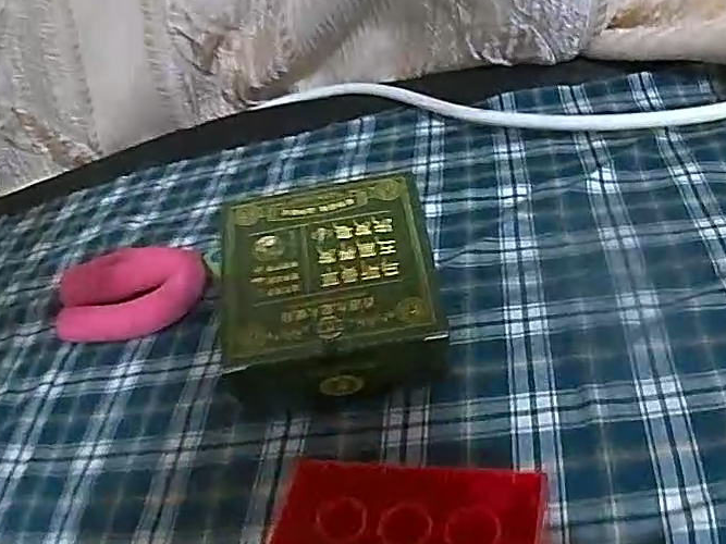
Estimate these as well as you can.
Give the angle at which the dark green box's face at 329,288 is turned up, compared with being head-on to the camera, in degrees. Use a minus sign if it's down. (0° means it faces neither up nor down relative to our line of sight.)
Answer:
35
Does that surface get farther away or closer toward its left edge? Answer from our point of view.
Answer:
farther away
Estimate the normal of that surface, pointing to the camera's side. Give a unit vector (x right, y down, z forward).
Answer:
[-0.11, -0.59, -0.80]
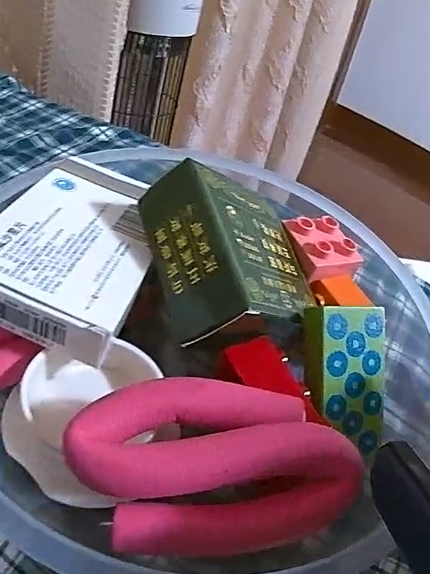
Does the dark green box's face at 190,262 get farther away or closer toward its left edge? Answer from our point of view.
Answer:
farther away
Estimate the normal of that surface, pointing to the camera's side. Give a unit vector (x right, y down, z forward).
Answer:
[-0.47, -0.20, -0.86]
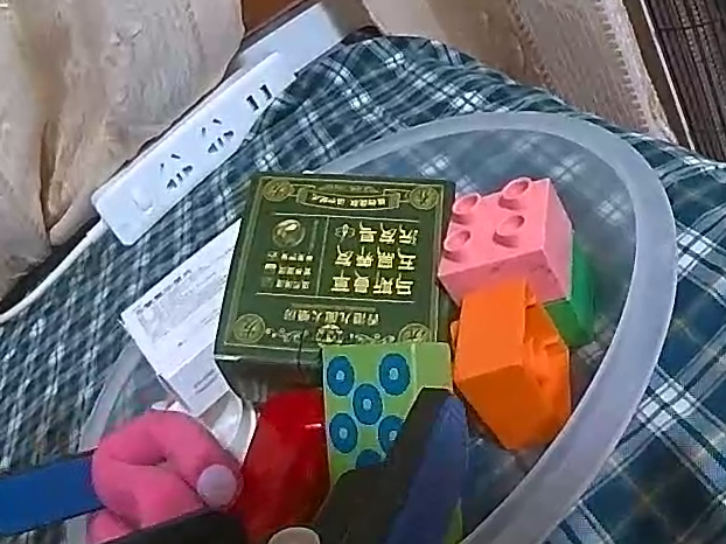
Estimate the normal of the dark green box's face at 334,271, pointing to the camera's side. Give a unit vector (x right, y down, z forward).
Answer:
[-0.08, -0.53, -0.84]
